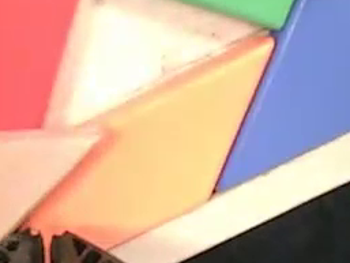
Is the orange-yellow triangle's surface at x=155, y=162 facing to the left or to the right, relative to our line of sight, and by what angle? Right by 10°
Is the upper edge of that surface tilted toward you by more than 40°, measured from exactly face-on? No
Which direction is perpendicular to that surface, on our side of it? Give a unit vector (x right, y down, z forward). x=0.19, y=0.29, z=-0.94
